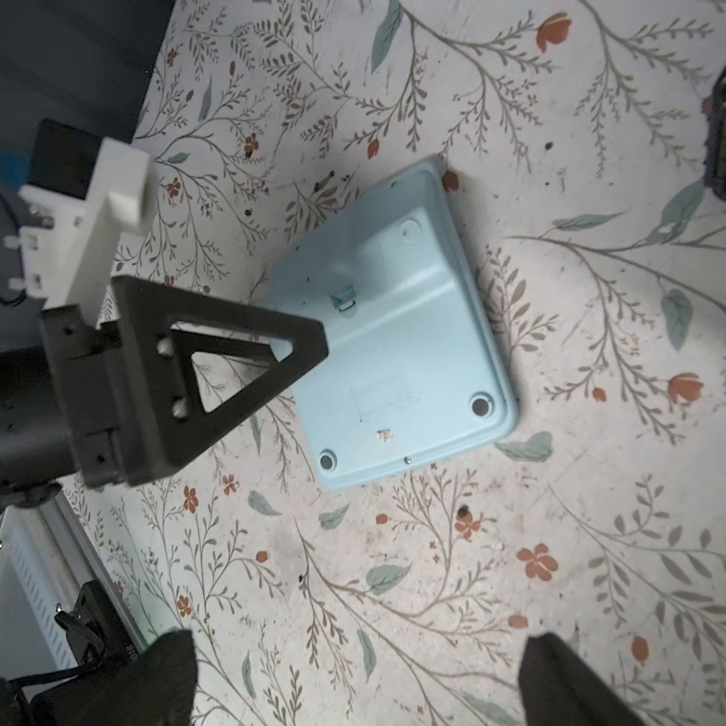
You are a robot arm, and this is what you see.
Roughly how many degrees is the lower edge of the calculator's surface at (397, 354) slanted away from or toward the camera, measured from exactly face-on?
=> away by 4°
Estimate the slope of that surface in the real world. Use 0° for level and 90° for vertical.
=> 11°
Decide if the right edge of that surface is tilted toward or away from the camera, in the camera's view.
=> toward
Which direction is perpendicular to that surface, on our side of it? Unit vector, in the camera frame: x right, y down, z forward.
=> x=-0.47, y=0.08, z=-0.88
